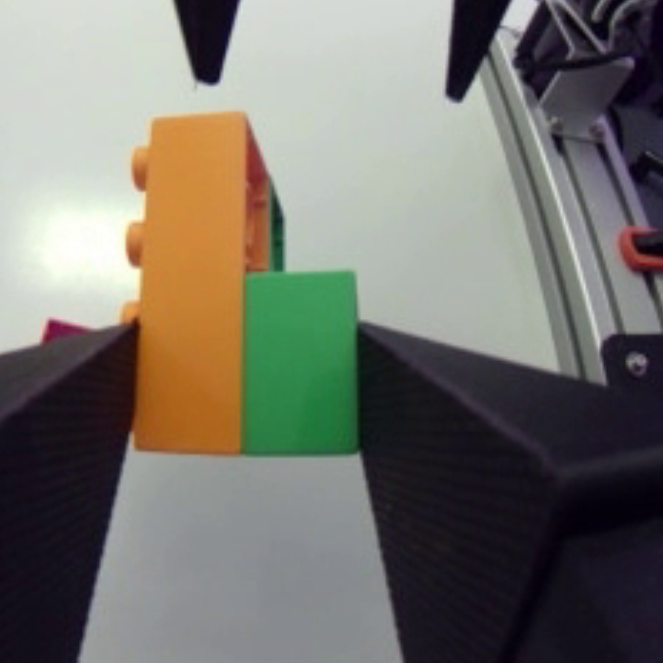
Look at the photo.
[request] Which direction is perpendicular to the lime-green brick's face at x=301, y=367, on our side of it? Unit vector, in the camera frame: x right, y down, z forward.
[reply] (-0.10, -0.12, -0.99)
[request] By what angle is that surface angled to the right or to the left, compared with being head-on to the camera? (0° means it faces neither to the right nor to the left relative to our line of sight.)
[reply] 8° left
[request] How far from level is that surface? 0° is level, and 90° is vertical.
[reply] 29°
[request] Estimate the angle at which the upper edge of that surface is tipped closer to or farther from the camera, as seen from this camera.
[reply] 4° farther
